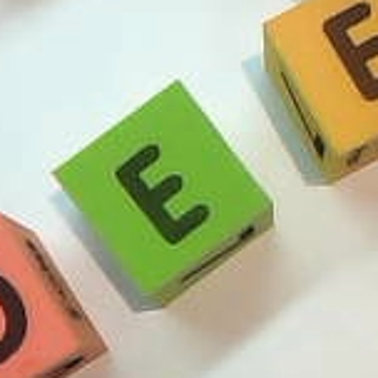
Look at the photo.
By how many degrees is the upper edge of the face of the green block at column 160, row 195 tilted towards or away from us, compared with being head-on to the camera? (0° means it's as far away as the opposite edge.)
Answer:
away by 10°
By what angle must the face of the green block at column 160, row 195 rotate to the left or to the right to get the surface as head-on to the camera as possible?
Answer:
turn it right by 6°
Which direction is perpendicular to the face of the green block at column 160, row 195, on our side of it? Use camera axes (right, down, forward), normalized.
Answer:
x=-0.09, y=-0.18, z=-0.98
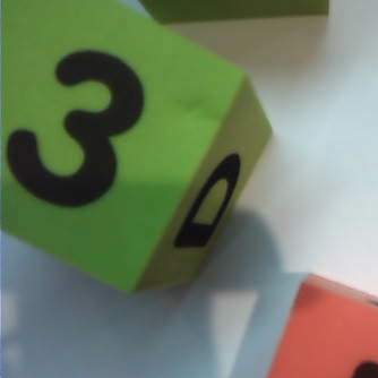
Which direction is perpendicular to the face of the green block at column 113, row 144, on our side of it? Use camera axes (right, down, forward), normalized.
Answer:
x=-0.25, y=-0.12, z=-0.96
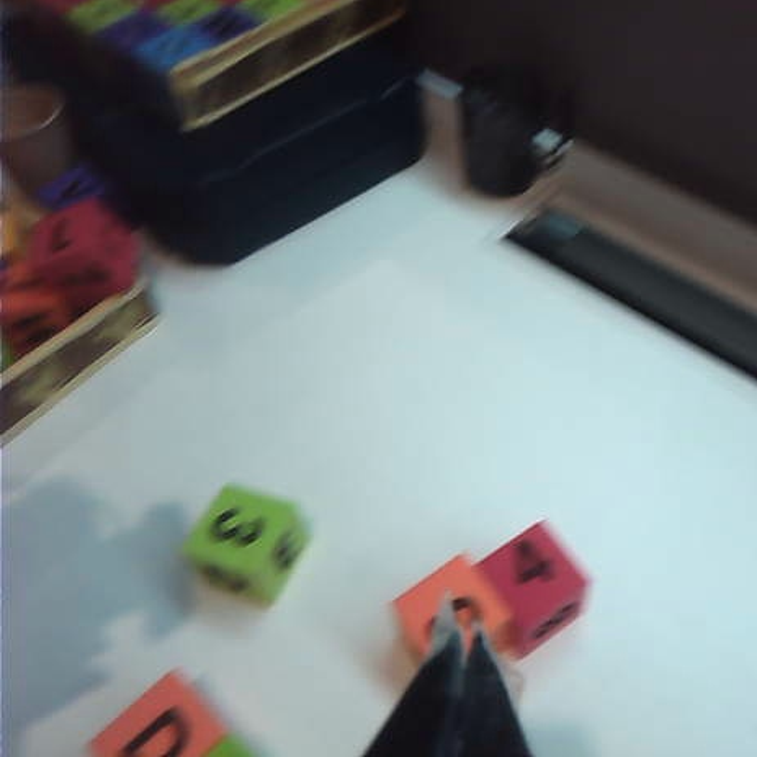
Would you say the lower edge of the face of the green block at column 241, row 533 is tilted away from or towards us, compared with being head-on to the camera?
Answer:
towards
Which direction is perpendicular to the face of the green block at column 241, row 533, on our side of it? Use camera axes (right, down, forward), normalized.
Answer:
x=-0.13, y=-0.61, z=-0.78
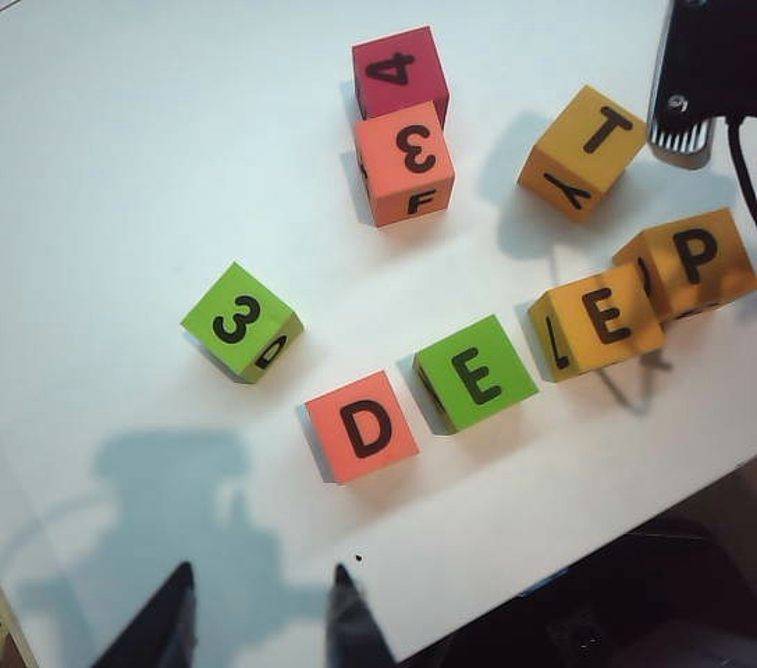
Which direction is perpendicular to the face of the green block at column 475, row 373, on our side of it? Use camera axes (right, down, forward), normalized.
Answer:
x=-0.02, y=-0.21, z=-0.98
